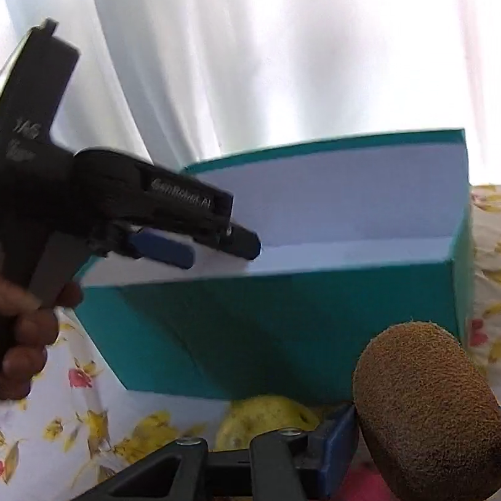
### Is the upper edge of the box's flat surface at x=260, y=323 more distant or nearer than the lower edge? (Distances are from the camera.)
nearer

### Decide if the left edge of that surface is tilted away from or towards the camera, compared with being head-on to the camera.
away

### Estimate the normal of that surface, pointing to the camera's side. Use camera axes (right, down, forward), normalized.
x=-0.38, y=0.56, z=-0.74

